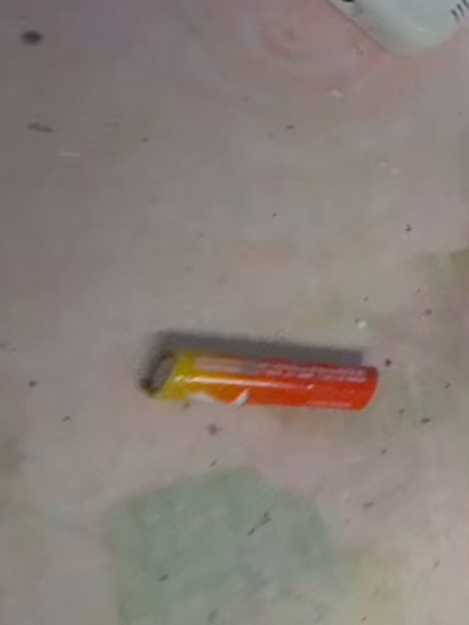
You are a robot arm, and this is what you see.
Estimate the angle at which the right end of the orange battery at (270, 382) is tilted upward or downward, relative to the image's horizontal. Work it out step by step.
Ends: right (375, 390); left (151, 373)
Result: 5° down
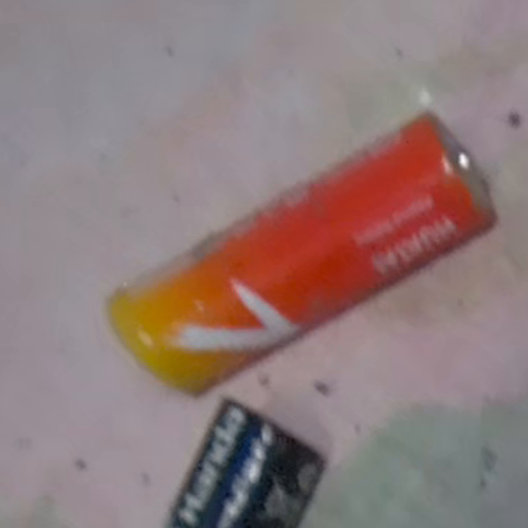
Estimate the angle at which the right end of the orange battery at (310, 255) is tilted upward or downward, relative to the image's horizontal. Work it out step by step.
Ends: right (470, 156); left (139, 361)
Result: 32° up
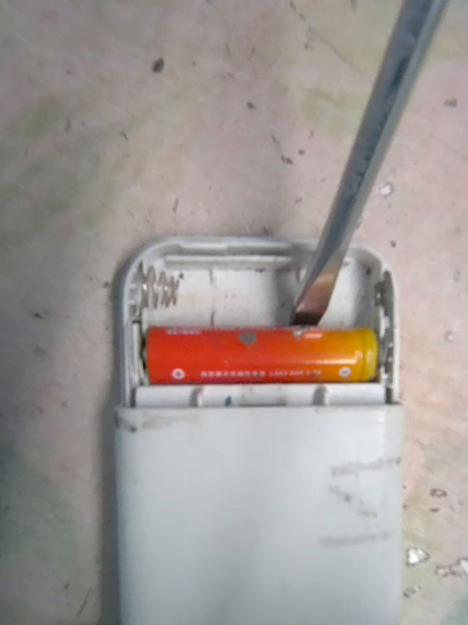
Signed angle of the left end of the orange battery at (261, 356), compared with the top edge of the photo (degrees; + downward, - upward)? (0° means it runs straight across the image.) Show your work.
Ends: left (144, 353); right (377, 358)
Result: -1
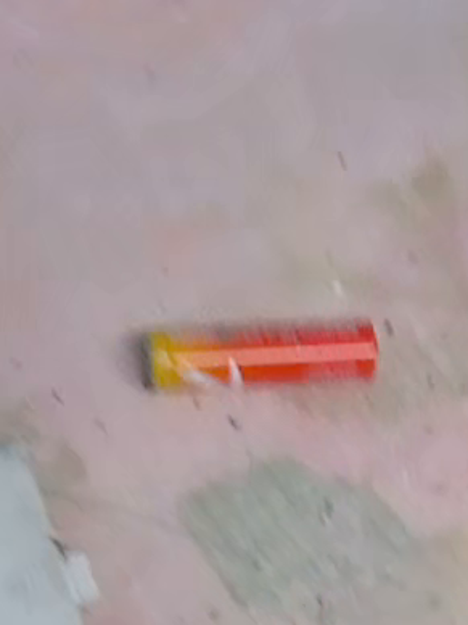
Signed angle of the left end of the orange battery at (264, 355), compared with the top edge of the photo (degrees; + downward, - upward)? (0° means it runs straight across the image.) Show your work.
Ends: left (148, 362); right (379, 347)
Result: 4
